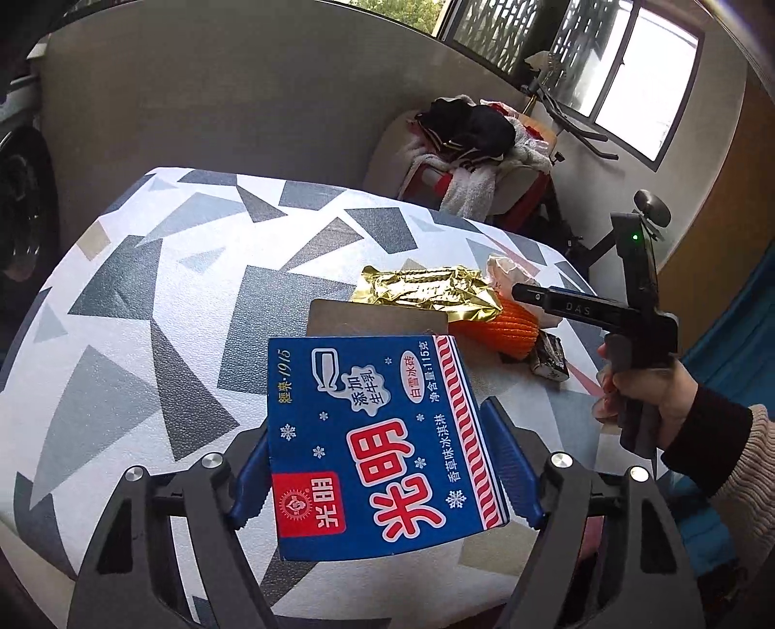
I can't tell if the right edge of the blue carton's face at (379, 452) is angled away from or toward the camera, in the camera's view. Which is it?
Away.

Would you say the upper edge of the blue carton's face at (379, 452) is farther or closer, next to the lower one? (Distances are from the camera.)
Farther.

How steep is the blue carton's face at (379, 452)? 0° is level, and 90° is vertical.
11 deg.

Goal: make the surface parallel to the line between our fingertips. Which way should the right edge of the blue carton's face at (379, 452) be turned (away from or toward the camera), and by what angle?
Turn it 9 deg toward the camera.

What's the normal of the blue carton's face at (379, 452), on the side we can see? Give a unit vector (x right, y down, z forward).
[0.17, -0.59, -0.79]

